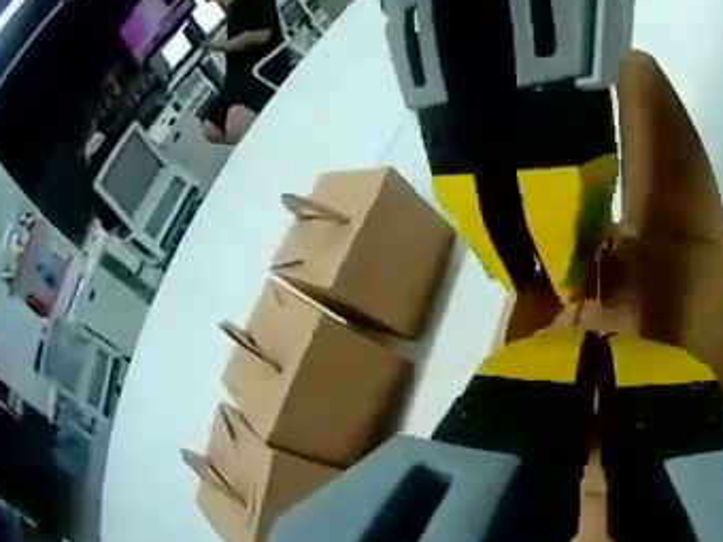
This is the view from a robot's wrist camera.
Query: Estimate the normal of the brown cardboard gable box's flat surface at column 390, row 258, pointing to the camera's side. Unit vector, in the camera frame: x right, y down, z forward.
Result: [0.58, 0.10, -0.81]
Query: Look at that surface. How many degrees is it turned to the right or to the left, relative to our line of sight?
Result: right by 39 degrees
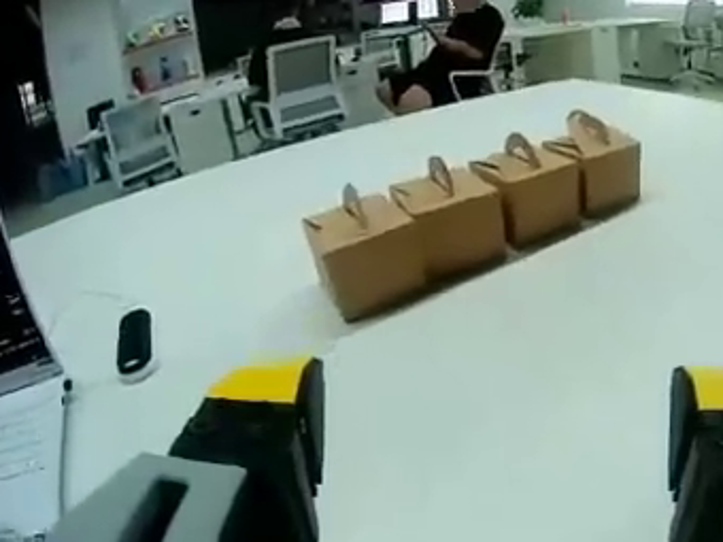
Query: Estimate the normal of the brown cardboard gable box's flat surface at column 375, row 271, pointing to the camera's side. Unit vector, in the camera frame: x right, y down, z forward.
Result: [0.33, 0.41, -0.85]
